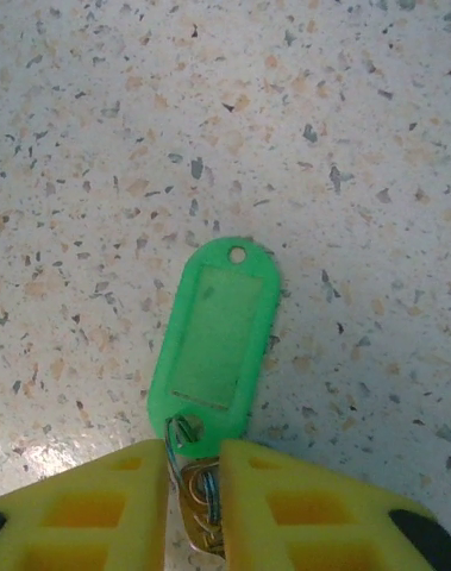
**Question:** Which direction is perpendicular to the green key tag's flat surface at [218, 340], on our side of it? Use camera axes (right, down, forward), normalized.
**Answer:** (-0.15, -0.12, -0.98)

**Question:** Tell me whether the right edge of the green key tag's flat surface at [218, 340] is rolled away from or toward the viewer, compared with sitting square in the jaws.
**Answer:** toward

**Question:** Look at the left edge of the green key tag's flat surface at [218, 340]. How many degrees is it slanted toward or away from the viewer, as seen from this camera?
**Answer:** 9° away

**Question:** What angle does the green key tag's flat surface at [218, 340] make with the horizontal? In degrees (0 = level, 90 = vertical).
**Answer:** 1°

